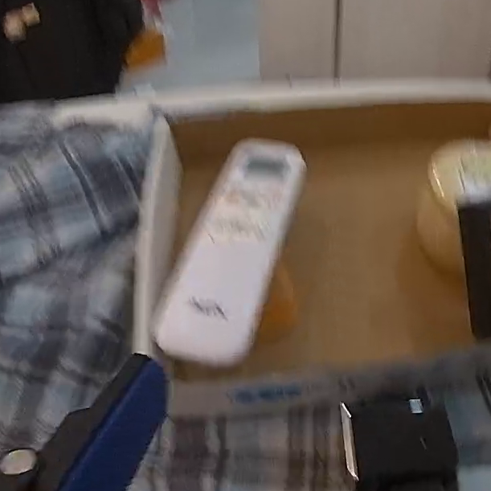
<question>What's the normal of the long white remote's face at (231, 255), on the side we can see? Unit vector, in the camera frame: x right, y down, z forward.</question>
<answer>[-0.04, -0.70, -0.71]</answer>
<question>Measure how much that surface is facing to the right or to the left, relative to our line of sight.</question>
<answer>5° left</answer>
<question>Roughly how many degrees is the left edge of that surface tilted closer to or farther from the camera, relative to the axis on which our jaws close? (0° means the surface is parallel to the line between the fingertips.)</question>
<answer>6° closer</answer>
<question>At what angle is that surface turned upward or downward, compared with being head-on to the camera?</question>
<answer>43° up</answer>
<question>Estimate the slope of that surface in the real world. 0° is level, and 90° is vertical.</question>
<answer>3°</answer>
